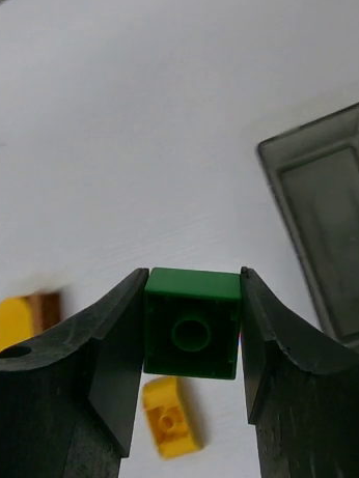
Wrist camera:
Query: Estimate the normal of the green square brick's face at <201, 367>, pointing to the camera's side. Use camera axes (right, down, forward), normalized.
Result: [-0.12, 0.34, -0.93]
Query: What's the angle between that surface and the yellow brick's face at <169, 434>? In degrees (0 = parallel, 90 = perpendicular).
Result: 26°
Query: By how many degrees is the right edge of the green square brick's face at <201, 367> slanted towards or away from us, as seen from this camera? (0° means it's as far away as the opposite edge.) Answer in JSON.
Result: {"direction": "towards", "degrees": 5}
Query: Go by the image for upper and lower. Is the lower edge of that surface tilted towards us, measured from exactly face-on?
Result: no
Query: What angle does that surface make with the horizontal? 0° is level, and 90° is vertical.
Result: 26°
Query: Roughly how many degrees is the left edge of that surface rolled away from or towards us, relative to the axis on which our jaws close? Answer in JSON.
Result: {"direction": "away", "degrees": 2}
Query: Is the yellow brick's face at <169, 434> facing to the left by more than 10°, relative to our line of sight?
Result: yes
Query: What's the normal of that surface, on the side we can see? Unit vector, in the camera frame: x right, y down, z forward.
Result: [-0.35, -0.04, -0.94]
